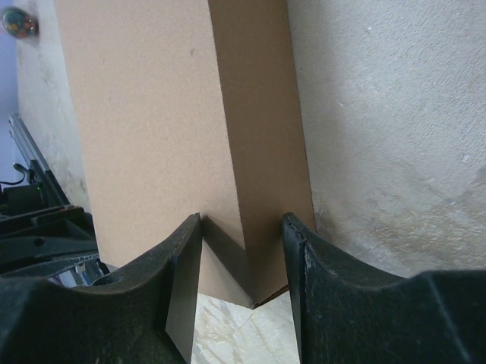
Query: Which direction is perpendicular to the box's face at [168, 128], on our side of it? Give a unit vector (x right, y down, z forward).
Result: (-0.69, 0.13, -0.71)
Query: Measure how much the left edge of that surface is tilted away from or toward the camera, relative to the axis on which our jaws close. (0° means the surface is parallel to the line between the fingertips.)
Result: 42° away from the camera
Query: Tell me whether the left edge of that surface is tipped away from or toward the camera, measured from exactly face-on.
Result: away from the camera
